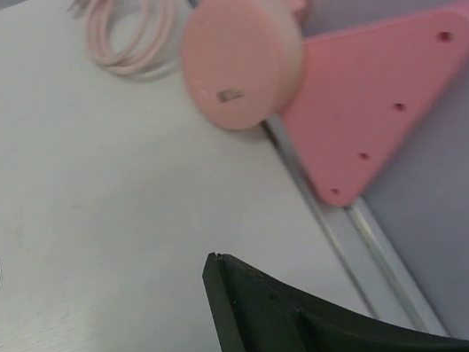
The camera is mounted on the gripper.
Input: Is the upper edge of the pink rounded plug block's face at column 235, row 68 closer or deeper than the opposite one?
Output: closer
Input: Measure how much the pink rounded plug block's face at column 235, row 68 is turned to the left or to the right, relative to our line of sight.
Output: to the left by 39°
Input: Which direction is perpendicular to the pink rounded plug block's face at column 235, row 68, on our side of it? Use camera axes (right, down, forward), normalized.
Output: [-0.63, 0.39, -0.68]
